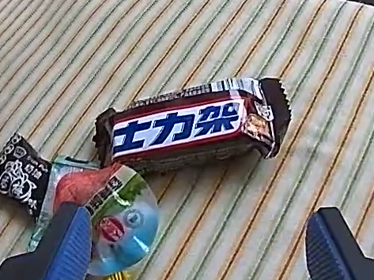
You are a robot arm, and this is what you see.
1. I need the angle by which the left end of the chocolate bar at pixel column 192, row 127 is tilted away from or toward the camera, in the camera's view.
Away from the camera by 1°
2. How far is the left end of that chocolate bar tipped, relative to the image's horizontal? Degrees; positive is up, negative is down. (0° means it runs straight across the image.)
-11
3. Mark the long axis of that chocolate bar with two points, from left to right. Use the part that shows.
column 95, row 145 and column 290, row 108
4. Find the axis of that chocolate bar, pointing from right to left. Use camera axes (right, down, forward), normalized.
[-0.98, 0.19, 0.03]
